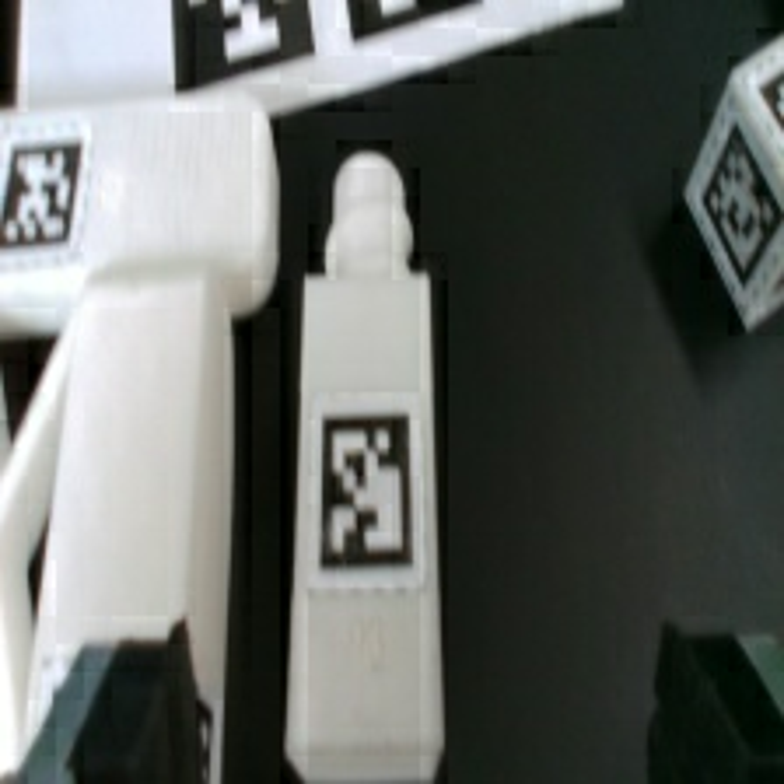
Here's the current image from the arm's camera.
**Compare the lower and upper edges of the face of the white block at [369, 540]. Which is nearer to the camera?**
lower

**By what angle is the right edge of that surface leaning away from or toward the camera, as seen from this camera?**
toward by 3°

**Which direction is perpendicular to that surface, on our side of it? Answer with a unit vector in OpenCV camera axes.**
x=-0.02, y=-0.45, z=-0.89

